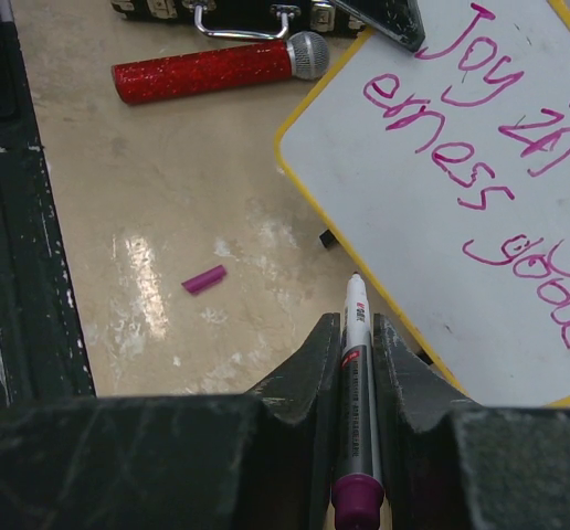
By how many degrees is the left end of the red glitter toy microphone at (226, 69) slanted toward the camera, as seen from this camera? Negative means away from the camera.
0
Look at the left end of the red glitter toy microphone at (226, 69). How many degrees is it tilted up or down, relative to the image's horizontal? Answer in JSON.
{"direction": "down", "degrees": 10}
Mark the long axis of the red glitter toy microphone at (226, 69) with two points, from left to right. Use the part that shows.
(116, 88) and (328, 52)
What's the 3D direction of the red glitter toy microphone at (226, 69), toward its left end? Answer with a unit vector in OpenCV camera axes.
(-0.97, 0.25, -0.02)
